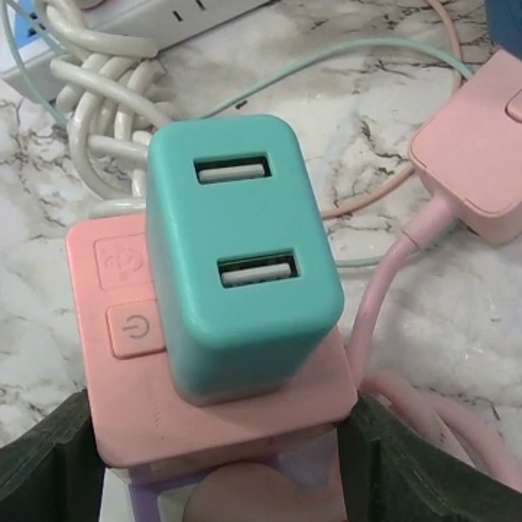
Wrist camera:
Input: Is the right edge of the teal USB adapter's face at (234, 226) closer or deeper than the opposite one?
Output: Deeper
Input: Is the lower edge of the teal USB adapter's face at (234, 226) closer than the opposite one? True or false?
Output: True
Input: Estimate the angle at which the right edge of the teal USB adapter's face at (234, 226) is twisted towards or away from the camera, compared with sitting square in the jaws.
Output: 10 degrees away from the camera
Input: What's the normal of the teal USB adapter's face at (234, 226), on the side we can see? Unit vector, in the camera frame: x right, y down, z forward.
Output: [0.18, -0.38, -0.91]
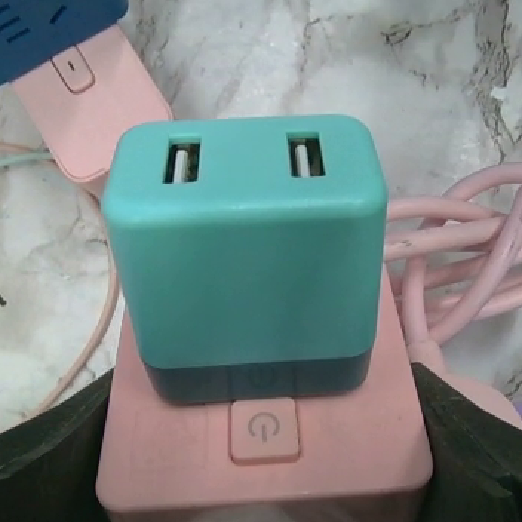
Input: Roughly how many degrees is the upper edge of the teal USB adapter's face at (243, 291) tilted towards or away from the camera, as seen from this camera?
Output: 42 degrees towards the camera
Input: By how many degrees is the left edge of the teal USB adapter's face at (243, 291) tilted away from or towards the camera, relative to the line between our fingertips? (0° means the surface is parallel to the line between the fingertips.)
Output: 4 degrees towards the camera
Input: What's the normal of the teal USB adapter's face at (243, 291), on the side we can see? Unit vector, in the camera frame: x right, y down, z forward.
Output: [0.02, 0.63, -0.77]
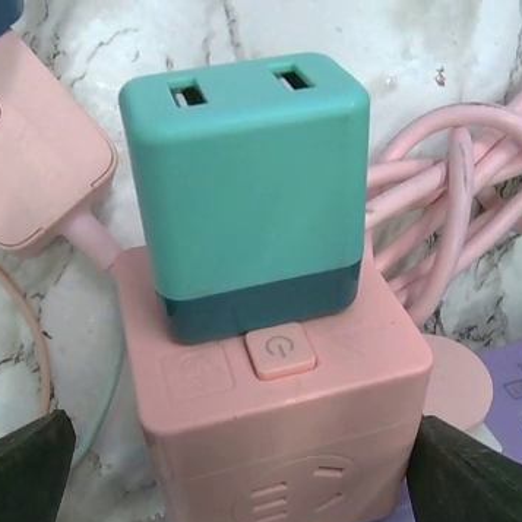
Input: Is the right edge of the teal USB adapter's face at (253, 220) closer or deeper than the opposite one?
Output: Deeper
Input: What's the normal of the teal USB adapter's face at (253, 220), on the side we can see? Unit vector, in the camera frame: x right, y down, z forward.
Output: [0.26, 0.53, -0.81]
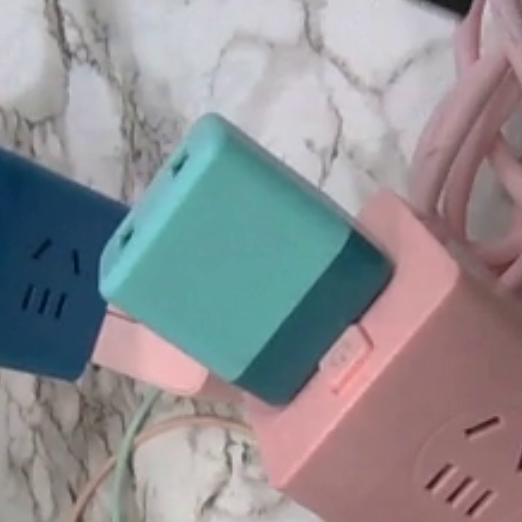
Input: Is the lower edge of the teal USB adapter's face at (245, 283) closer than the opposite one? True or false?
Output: False
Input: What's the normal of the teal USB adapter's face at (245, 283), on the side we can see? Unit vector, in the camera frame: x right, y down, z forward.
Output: [0.11, 0.31, -0.94]
